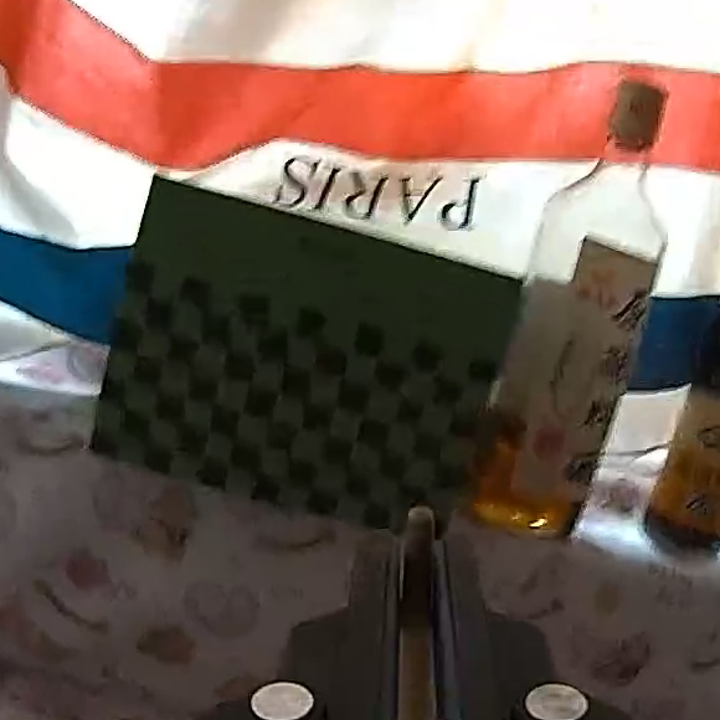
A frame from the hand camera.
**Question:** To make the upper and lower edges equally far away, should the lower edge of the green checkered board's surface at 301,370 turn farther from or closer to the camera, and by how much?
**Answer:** turn it 11° closer to the camera

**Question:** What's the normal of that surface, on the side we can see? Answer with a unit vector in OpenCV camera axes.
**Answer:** [0.07, 0.18, -0.98]

